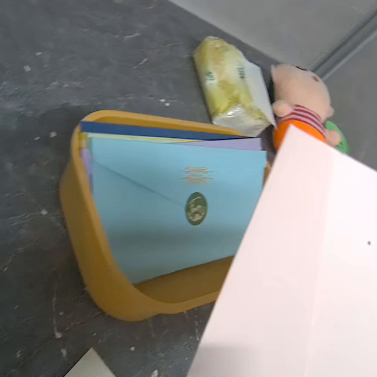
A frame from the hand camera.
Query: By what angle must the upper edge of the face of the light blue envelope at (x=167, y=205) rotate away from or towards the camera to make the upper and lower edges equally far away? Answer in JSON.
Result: {"turn": "away", "degrees": 7}
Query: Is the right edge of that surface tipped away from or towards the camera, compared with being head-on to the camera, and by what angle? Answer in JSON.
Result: {"direction": "away", "degrees": 39}
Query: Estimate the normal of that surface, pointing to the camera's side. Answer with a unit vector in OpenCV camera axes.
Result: [0.67, 0.07, -0.73]
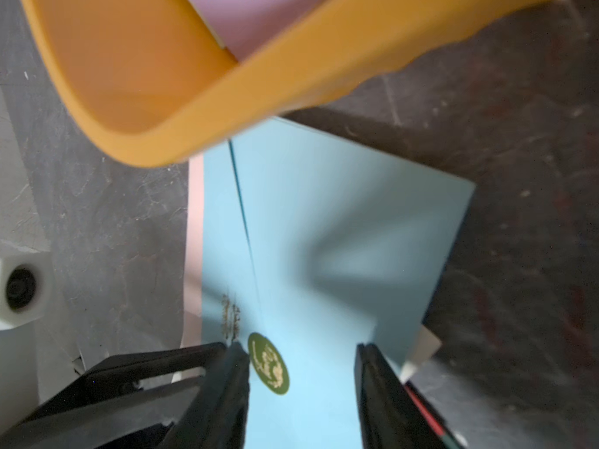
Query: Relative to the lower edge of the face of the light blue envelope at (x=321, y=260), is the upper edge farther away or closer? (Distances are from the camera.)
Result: Closer.
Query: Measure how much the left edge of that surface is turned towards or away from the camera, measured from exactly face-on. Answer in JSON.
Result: {"direction": "away", "degrees": 37}
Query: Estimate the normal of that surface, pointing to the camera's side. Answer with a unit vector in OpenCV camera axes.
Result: [-0.61, 0.28, -0.74]
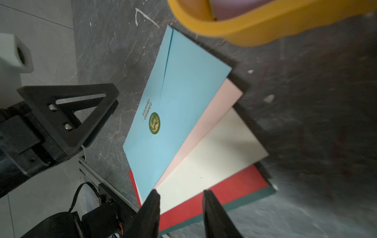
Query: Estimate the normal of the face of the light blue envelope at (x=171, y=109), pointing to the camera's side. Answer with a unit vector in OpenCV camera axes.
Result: [-0.60, 0.06, -0.80]
